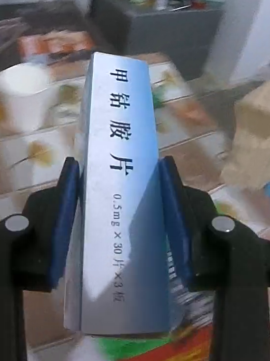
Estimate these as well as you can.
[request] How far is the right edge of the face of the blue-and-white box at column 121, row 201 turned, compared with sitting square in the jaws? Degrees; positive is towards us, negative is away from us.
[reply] -12
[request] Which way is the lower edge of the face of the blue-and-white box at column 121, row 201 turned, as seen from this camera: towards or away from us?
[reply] towards us
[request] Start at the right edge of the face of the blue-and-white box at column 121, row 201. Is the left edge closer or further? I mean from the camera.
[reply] closer
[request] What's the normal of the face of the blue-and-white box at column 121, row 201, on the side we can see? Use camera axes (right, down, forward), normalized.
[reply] x=0.27, y=-0.43, z=-0.86
